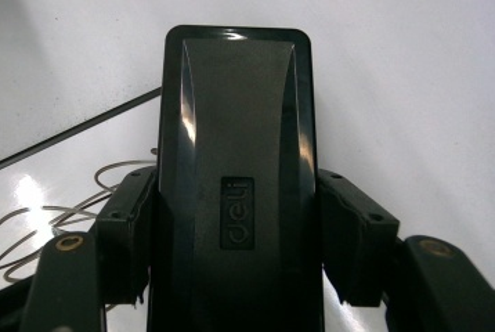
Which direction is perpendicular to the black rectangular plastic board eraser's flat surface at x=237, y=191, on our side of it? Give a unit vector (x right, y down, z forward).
(0.15, -0.16, -0.98)
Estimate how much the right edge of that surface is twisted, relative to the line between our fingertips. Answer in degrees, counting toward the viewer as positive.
0
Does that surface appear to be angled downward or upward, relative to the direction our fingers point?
Upward
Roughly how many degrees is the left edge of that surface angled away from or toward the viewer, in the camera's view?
Toward the viewer by 7 degrees
